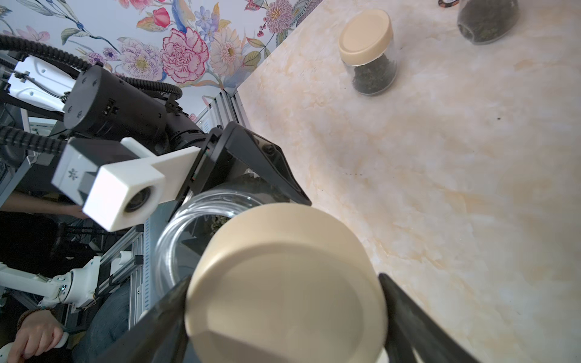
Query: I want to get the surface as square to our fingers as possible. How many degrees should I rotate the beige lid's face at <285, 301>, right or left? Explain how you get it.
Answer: Normal (right, down, forward): x=0.02, y=0.24, z=-0.97
Fingers: x=-0.02, y=-0.48, z=0.88
Result: 0°
